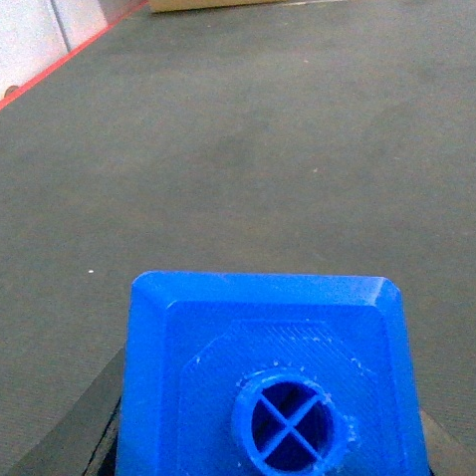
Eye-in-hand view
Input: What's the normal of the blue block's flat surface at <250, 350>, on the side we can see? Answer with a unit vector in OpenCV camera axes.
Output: [0.10, -0.21, -0.97]
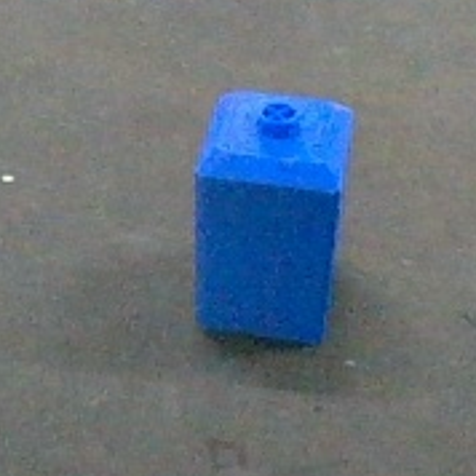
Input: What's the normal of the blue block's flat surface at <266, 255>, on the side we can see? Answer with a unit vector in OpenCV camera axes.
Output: [-0.17, 0.64, -0.75]
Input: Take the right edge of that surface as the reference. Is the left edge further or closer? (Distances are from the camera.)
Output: Further
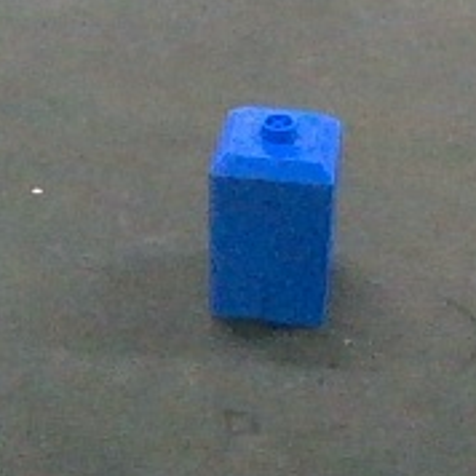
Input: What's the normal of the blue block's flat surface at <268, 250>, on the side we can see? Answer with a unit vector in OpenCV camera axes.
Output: [-0.16, 0.61, -0.78]
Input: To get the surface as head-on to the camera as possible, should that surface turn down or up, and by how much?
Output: Turn it 38° up
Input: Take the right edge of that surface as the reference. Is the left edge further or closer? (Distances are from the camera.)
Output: Further
